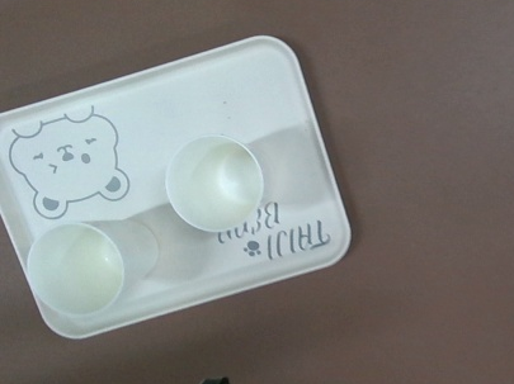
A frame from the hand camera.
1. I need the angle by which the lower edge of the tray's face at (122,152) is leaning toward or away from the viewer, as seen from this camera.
1 degree away from the viewer
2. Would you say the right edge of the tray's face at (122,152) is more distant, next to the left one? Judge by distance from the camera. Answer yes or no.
No
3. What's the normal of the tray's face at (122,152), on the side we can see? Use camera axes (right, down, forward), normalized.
[-0.28, 0.08, -0.96]
